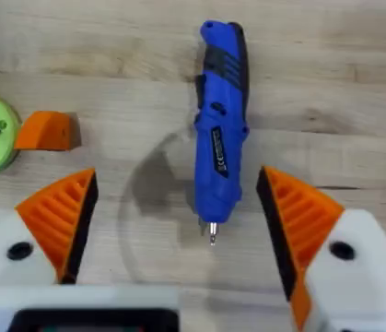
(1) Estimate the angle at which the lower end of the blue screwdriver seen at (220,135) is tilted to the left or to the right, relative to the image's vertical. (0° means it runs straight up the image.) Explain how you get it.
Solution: Ends: lower (213,244); upper (228,20)
Result: Left by 4 degrees.
